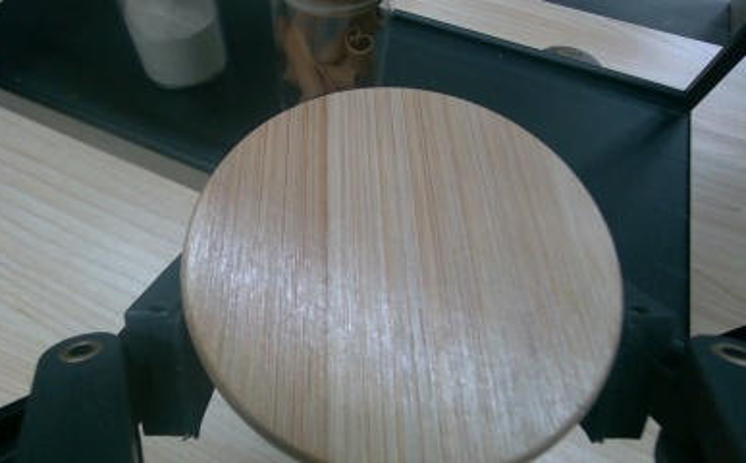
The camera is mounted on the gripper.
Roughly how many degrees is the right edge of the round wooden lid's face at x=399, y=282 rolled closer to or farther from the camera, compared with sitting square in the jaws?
1 degree closer

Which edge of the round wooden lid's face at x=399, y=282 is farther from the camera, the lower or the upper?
upper

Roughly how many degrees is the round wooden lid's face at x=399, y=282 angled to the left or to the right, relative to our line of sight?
8 degrees right

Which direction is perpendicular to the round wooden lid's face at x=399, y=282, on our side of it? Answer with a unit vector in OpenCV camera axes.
(0.07, -0.48, -0.87)

